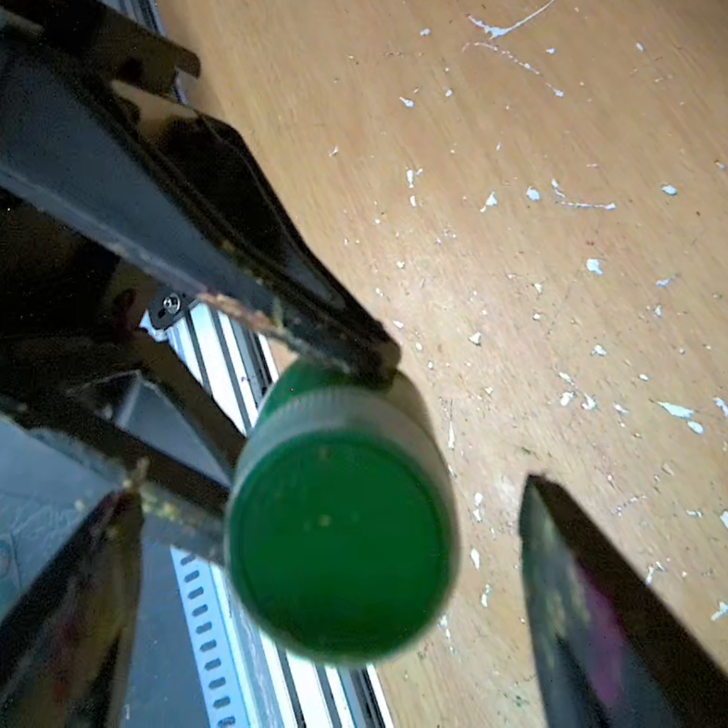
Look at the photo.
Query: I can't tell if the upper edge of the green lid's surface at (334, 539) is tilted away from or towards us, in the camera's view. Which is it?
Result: Towards
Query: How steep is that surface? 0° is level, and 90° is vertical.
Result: 34°
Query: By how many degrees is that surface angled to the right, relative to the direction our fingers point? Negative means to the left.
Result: -5
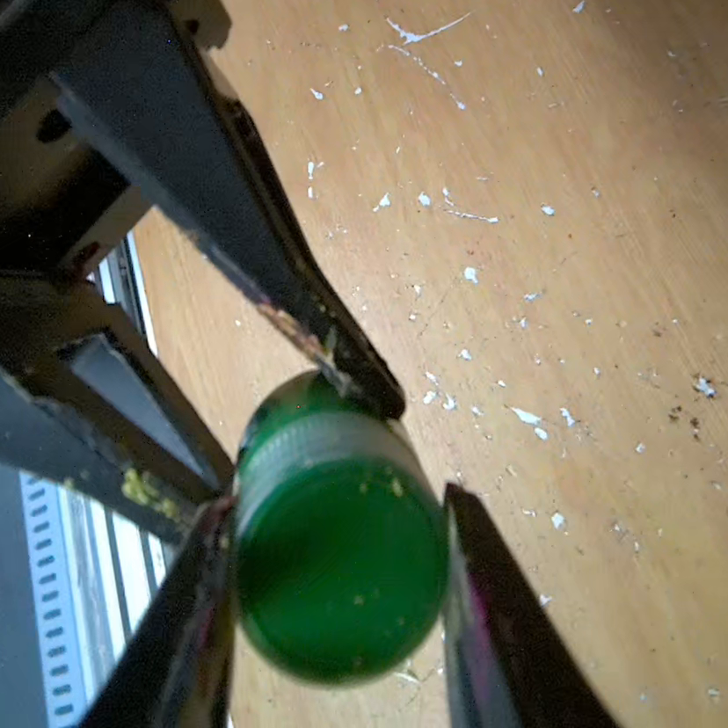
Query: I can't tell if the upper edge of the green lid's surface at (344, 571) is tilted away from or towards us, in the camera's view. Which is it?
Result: Towards
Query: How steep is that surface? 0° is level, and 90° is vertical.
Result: 32°
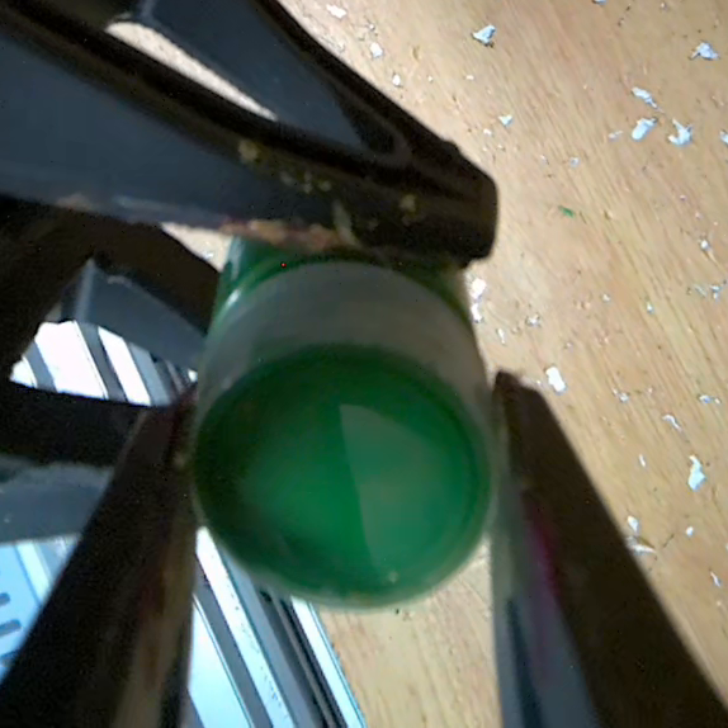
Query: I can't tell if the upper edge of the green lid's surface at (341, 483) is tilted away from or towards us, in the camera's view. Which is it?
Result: Towards
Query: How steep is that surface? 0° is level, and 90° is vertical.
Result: 15°
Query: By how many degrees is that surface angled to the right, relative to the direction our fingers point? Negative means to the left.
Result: -3
